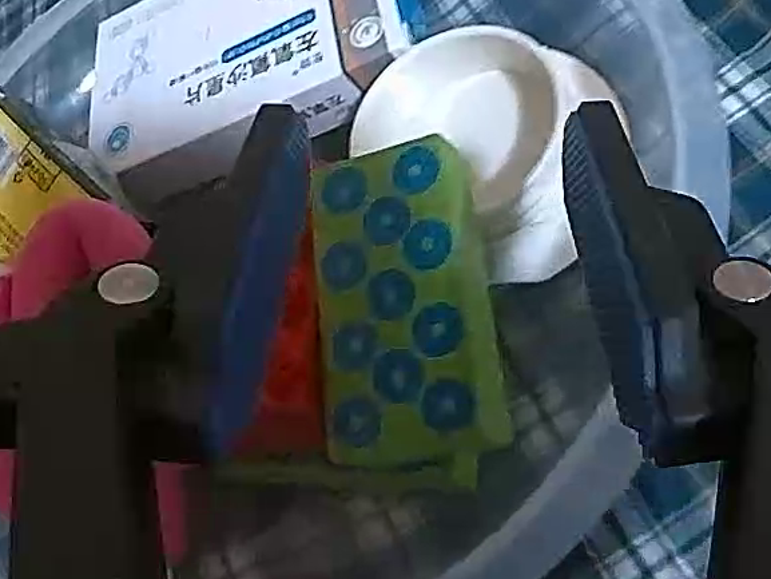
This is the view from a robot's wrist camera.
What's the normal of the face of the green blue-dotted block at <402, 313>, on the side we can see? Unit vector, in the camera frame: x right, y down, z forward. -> (-0.41, -0.25, -0.88)
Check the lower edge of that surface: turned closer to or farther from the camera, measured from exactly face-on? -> closer
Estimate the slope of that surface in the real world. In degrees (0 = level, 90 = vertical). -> 10 degrees
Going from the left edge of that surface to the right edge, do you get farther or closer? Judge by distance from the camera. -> closer
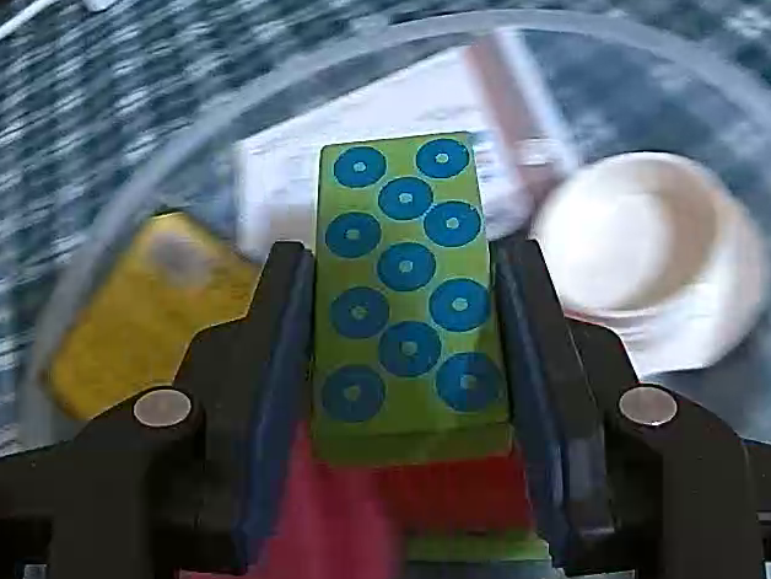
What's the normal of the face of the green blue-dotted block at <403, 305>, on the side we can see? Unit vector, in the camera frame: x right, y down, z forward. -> (-0.11, -0.44, -0.89)
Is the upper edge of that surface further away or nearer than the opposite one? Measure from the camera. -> further away
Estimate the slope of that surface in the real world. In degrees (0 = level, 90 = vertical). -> 15 degrees
